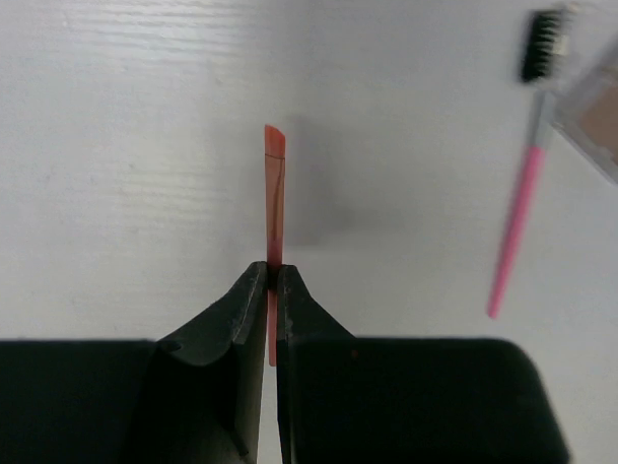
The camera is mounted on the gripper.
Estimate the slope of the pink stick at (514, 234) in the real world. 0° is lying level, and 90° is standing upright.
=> 0°
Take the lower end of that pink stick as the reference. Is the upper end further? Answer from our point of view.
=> no
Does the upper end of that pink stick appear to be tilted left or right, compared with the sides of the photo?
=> right
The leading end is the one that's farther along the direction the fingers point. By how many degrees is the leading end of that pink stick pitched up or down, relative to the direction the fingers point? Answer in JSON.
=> {"direction": "up", "degrees": 66}
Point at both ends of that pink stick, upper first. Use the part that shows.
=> (538, 146) and (490, 317)
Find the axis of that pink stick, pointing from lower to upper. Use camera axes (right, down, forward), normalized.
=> x=0.02, y=-0.89, z=-0.46
